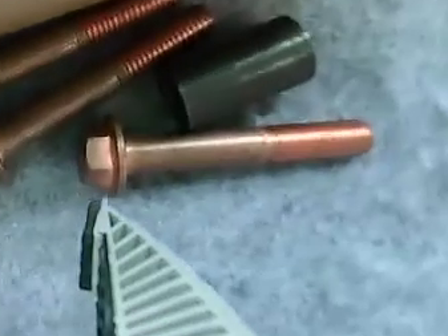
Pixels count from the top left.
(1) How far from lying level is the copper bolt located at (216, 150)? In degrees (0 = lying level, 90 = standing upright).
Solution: 4°.
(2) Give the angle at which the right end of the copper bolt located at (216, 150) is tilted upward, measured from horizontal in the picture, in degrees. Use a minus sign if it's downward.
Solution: 5
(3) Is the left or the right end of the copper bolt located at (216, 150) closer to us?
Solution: The left end.
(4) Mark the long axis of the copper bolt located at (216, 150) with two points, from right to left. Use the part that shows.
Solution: (373, 136) and (80, 161)
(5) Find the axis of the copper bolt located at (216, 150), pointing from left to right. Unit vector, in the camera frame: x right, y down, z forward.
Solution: (0.93, -0.10, 0.35)
